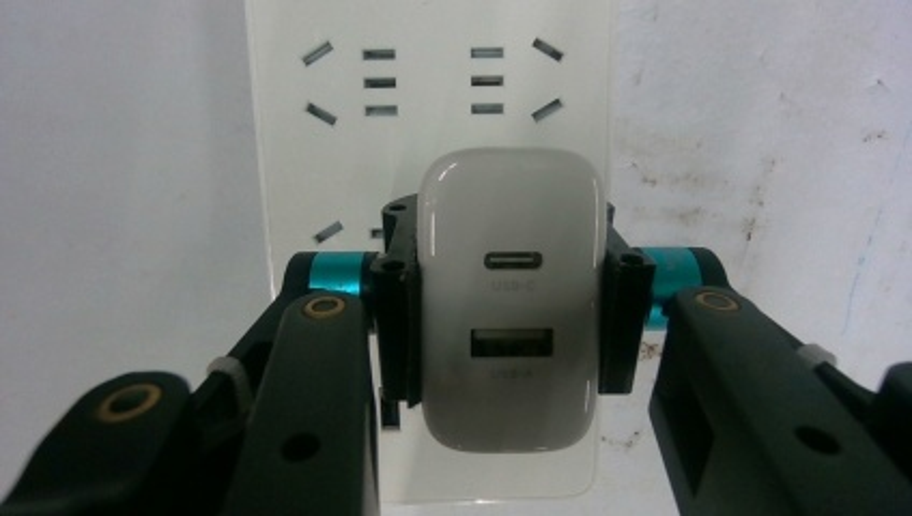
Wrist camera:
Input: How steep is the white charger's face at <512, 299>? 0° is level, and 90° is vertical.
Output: 1 deg
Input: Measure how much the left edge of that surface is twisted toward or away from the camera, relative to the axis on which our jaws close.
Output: 0 deg
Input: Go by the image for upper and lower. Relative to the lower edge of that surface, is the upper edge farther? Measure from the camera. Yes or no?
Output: no
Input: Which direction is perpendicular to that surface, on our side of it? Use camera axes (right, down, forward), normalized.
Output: x=0.00, y=0.16, z=-0.99
